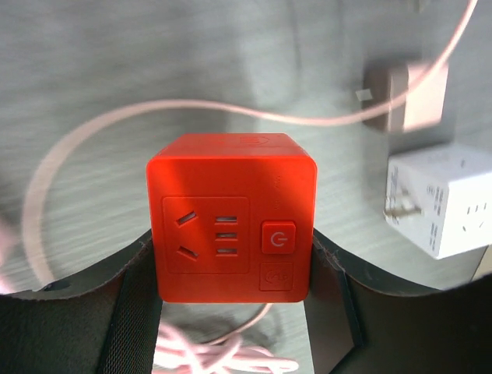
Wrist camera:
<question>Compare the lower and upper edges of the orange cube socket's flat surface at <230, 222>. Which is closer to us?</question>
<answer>The upper edge.</answer>
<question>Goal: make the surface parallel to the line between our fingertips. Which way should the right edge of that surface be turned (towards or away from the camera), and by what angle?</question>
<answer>0°.</answer>
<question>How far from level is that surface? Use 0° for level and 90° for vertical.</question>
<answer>14°.</answer>
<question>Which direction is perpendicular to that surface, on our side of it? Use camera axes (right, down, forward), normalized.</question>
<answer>[0.02, 0.29, -0.96]</answer>
